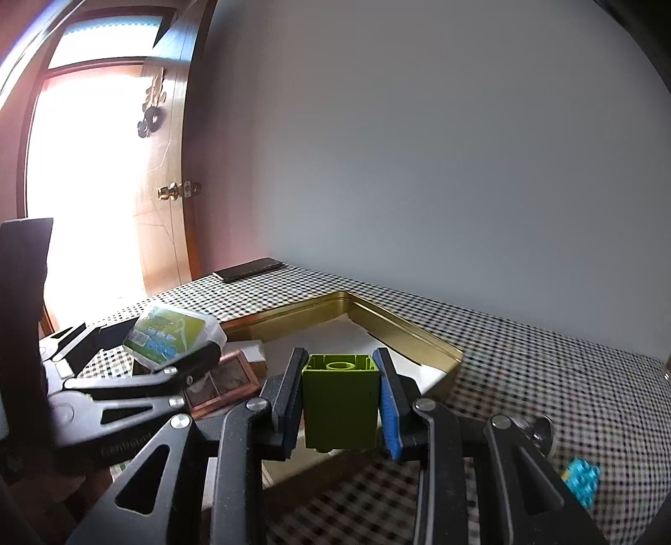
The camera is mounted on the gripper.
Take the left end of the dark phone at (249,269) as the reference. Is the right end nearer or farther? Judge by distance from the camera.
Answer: Farther
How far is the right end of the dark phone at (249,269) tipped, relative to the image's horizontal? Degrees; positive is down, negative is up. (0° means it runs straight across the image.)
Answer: -15
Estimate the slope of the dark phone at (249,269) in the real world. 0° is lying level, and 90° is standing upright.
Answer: 1°
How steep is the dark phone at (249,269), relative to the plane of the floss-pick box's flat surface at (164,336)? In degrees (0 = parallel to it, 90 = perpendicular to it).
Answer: 20°
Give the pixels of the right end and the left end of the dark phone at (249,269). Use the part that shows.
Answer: (283,260) and (214,279)
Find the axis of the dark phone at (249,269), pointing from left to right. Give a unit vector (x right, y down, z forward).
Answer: x=0.71, y=-0.23, z=0.67
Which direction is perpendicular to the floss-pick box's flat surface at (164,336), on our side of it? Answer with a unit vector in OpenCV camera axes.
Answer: x=-0.06, y=-0.72, z=-0.69
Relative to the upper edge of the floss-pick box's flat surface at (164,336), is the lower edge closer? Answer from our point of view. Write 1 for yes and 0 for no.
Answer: 1
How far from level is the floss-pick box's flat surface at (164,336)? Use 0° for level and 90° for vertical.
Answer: 25°
